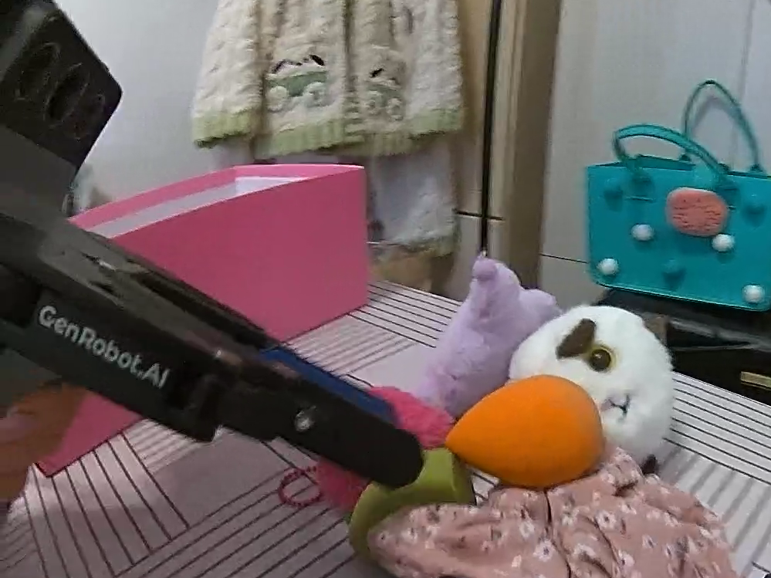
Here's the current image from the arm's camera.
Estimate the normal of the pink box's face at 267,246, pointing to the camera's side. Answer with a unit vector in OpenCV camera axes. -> x=0.70, y=0.18, z=-0.69
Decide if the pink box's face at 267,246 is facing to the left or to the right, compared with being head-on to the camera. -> right
